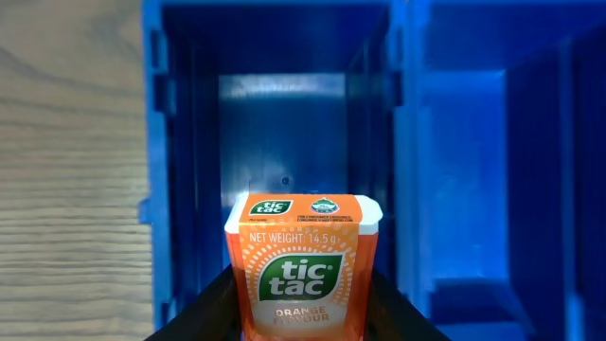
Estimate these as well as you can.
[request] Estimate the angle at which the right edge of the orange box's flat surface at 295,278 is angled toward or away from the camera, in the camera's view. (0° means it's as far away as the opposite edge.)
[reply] 2 degrees toward
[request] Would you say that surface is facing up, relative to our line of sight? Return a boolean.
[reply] False
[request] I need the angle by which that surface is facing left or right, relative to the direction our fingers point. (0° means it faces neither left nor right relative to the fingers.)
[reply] 2 degrees right
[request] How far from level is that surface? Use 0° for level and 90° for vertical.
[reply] 21 degrees
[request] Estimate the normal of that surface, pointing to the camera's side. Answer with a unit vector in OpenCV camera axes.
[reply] (0.00, 0.35, -0.94)
